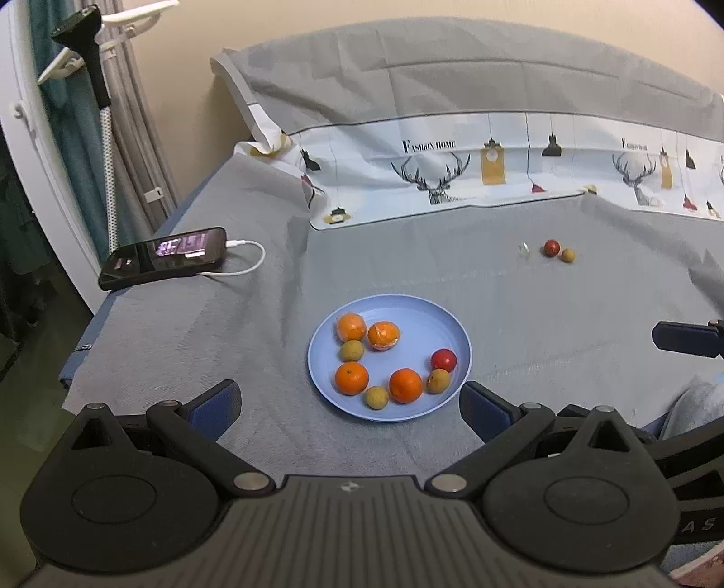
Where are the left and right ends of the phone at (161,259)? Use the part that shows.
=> (96,274) and (228,245)
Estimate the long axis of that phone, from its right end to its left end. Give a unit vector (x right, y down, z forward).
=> x=-0.95, y=0.17, z=-0.27
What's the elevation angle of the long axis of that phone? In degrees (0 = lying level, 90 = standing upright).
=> 9°
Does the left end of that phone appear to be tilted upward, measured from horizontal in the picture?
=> no
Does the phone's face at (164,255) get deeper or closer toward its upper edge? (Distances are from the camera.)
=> deeper
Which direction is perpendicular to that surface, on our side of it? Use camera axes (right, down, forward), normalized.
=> x=0.05, y=-0.74, z=-0.67
